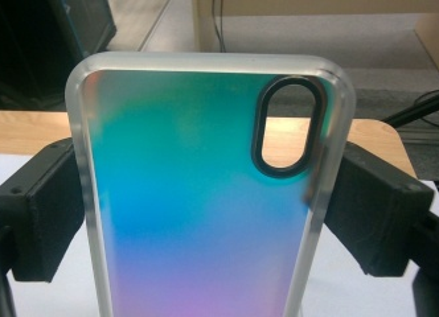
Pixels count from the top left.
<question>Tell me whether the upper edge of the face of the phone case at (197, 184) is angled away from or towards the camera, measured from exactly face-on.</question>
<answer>towards the camera</answer>
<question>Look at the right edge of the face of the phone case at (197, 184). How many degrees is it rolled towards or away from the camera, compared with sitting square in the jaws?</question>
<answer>towards the camera by 1 degree</answer>
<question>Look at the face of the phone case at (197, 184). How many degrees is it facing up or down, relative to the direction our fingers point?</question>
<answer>down by 5 degrees</answer>
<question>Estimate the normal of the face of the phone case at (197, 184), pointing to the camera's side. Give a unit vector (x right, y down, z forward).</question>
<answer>x=0.11, y=0.39, z=-0.91</answer>
